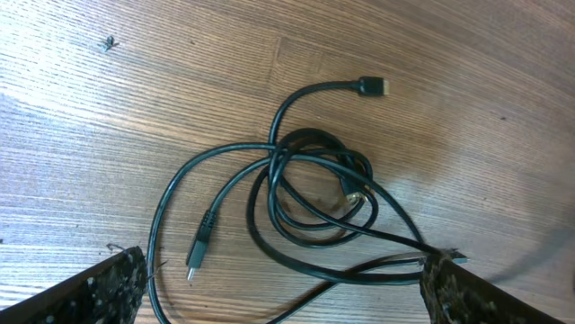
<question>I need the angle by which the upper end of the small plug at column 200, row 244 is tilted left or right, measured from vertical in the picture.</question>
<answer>19 degrees right.</answer>
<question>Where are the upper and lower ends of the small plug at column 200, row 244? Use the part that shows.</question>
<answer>column 211, row 211 and column 187, row 280</answer>
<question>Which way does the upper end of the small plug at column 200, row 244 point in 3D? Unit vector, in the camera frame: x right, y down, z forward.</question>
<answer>x=0.33, y=-0.94, z=-0.04</answer>
